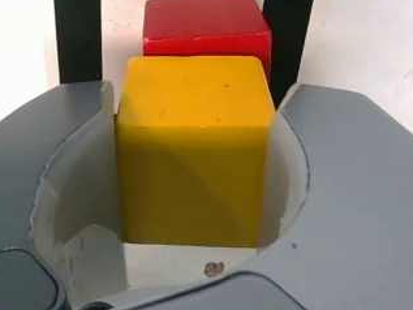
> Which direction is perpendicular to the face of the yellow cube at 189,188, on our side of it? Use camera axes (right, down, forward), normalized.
x=0.06, y=0.46, z=-0.89
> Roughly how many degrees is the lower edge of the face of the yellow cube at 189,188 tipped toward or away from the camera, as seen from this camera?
31 deg away from the camera
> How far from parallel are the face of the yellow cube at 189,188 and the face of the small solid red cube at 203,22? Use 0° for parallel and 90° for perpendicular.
81 deg
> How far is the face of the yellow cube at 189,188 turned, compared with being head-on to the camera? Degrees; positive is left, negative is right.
-2
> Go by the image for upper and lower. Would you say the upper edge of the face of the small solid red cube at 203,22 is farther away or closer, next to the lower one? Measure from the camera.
Farther away
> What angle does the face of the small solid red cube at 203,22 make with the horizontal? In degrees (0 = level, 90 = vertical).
89 deg
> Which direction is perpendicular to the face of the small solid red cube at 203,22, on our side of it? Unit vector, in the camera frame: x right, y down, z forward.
x=0.02, y=-0.81, z=-0.59
